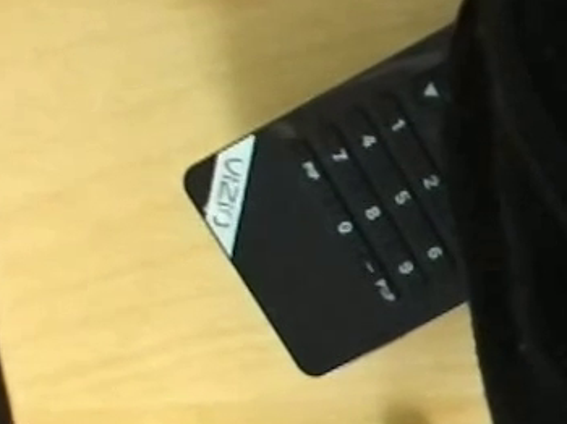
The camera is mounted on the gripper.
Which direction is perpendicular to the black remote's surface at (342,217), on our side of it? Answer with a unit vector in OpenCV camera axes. (-0.42, 0.14, -0.90)
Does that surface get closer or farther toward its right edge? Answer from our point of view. Closer
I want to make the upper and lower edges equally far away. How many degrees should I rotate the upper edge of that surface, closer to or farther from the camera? Turn it 9° farther from the camera
